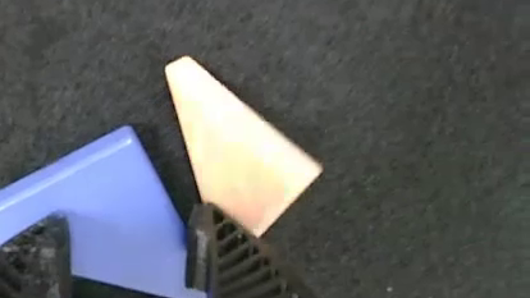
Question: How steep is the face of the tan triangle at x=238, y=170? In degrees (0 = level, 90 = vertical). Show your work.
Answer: Normal (right, down, forward): (-0.17, 0.47, -0.87)
Up: (0.35, 0.30, -0.89)
Result: 32 degrees

